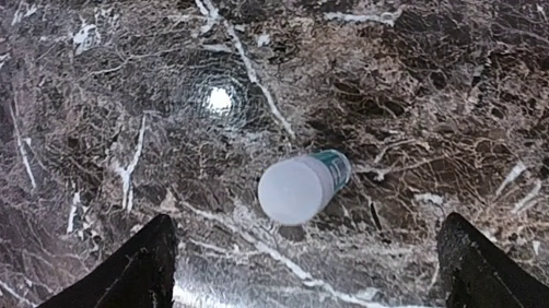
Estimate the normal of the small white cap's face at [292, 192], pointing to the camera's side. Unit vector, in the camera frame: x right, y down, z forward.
[-0.30, 0.00, -0.96]

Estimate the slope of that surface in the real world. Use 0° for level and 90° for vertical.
3°

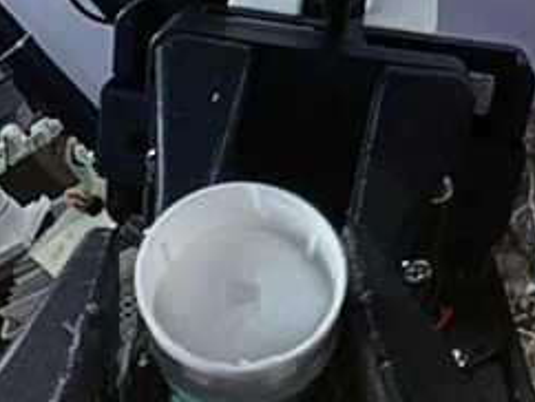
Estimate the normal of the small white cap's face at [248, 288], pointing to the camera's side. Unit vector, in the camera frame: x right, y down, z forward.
[0.05, -0.22, -0.98]

